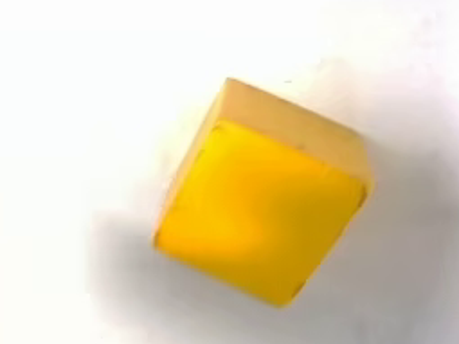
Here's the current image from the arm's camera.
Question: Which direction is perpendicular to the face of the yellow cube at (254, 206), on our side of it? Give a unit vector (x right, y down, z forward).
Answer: (-0.05, 0.34, -0.94)

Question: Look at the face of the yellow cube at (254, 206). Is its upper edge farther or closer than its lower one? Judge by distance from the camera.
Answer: Closer

